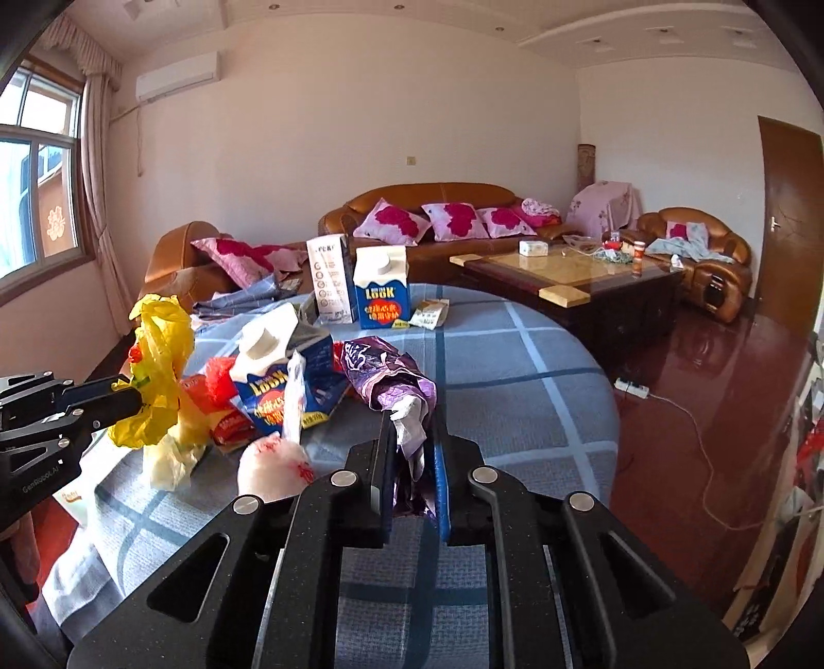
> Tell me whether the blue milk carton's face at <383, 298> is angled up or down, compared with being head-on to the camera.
down
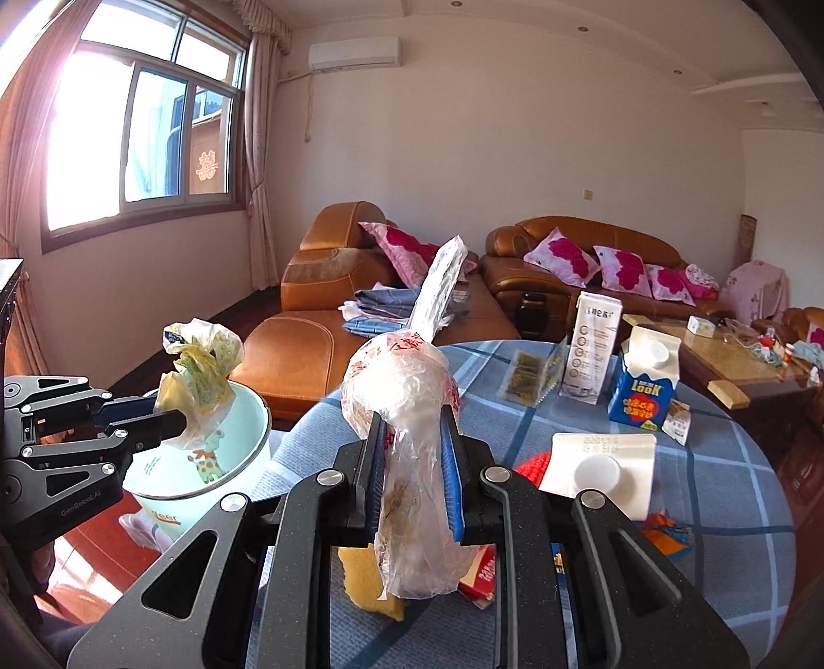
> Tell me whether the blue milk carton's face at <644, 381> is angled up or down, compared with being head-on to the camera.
down
